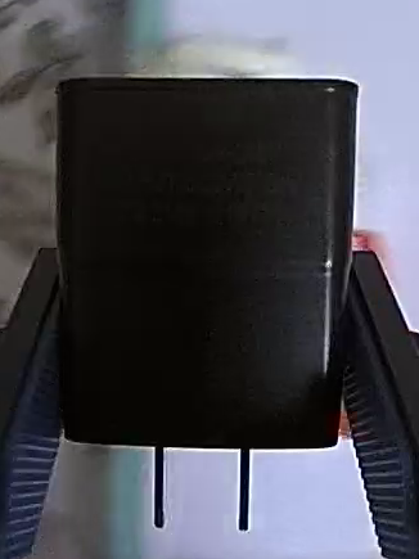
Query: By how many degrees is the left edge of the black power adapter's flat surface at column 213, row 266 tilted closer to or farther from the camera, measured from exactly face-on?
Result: farther by 2 deg
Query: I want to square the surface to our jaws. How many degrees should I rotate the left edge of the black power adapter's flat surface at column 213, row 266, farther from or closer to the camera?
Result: turn it closer to the camera by 3 deg
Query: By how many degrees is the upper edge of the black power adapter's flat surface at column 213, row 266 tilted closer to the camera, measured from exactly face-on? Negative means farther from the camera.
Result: 7
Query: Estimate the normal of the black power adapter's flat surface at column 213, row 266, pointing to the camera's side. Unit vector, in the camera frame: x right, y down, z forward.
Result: [-0.04, 0.14, -0.99]
